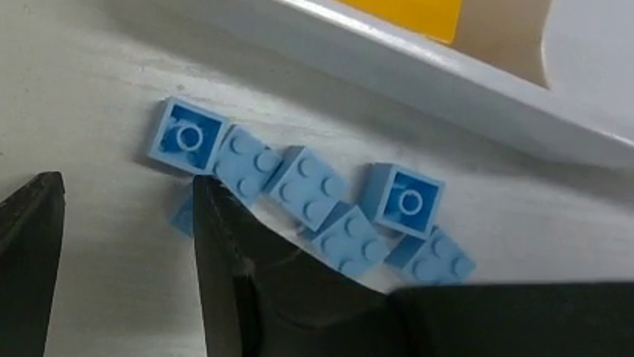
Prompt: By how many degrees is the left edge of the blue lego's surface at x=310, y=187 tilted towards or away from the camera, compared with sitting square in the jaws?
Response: 9 deg towards the camera

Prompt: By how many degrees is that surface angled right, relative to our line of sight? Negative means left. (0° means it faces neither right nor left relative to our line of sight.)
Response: 23

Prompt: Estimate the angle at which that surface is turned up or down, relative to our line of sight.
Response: 0 deg

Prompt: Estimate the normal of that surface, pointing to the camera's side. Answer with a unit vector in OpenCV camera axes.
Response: x=0.40, y=-0.01, z=-0.92

